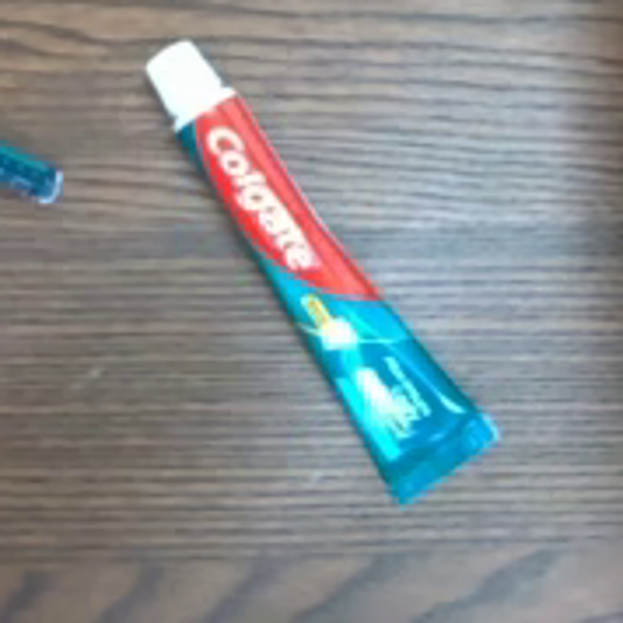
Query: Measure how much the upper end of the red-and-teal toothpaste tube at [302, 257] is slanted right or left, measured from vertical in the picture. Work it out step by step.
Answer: Ends: upper [165, 49]; lower [449, 477]
Result: 34 degrees left
